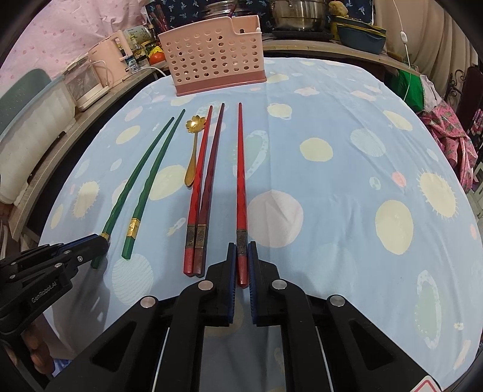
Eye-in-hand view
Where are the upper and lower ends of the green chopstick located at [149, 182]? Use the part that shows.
[184, 109] and [125, 259]

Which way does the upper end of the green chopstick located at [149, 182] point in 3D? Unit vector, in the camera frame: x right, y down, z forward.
(0.03, -0.81, 0.58)

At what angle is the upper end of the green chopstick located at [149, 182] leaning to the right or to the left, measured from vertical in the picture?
22° right.

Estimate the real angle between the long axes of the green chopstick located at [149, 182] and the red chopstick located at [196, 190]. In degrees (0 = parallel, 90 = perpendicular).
4°.

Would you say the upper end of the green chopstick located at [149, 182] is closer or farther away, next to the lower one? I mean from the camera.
Farther away.

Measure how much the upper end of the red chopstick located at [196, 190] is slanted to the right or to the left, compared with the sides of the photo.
8° right.

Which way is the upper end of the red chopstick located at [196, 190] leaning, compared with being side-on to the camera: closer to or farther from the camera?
Farther.

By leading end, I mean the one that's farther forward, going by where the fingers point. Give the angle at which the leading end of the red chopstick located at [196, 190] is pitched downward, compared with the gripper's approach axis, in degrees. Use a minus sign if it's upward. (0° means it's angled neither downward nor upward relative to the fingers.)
-41

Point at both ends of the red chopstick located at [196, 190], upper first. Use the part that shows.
[211, 105] and [188, 276]

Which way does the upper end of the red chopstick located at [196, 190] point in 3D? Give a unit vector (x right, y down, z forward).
(-0.03, -0.80, 0.60)

